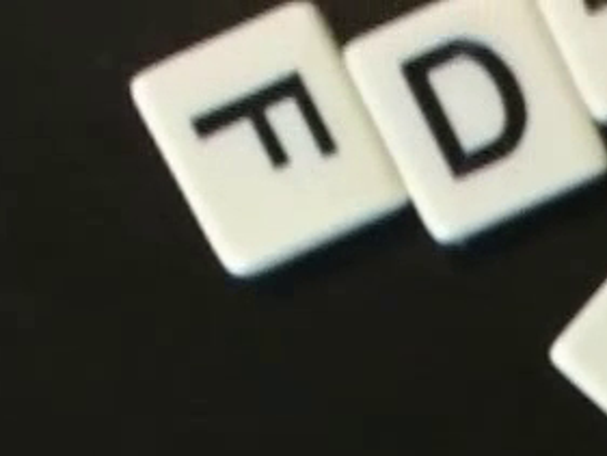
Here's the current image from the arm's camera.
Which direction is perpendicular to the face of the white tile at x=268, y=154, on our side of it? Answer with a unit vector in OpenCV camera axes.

[-0.31, -0.12, -0.94]

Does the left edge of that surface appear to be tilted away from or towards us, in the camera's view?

away from us

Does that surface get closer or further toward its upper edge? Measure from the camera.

further

